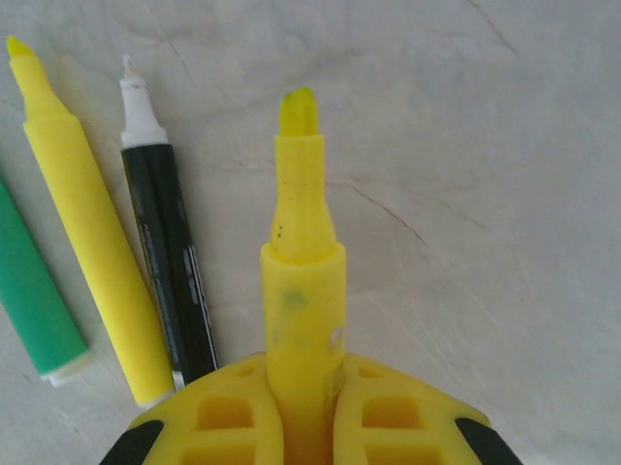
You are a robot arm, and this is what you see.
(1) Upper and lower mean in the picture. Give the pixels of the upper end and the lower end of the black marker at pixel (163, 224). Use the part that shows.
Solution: (125, 55) and (198, 380)
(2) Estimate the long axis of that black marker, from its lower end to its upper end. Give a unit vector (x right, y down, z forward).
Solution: (-0.19, -0.98, -0.08)
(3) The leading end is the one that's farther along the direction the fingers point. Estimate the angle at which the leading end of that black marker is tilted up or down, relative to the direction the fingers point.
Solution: 69 degrees up.
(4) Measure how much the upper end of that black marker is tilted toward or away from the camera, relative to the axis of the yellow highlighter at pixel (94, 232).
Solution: 3 degrees toward the camera.
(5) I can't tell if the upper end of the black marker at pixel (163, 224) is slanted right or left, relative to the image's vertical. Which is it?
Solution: Left.
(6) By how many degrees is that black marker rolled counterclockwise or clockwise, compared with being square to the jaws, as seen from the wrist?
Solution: 11 degrees counterclockwise.
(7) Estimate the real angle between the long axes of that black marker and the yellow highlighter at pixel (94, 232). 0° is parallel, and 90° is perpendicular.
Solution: 9 degrees.
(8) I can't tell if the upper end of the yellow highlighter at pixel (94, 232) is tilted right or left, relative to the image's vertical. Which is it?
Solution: Left.
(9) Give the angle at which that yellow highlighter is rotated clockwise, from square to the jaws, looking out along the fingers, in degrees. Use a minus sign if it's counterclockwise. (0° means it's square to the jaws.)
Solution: -21
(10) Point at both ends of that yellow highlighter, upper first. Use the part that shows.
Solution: (12, 37) and (164, 398)
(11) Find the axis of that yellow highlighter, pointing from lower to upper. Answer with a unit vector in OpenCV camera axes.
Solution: (-0.34, -0.93, -0.09)
